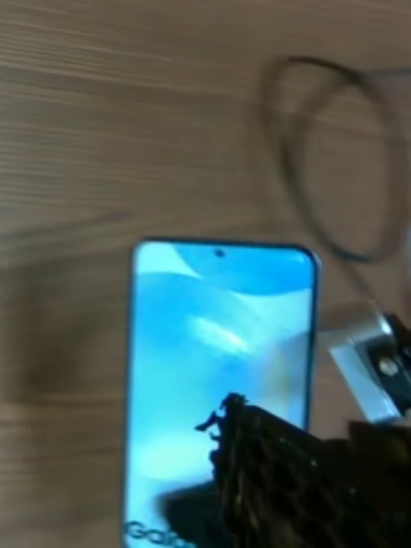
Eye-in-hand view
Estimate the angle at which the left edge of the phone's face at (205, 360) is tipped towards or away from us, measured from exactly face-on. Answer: towards by 19 deg
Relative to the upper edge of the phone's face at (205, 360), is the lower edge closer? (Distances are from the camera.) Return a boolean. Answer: false
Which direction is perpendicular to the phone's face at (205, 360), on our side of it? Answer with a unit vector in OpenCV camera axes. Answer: x=0.32, y=0.11, z=-0.94
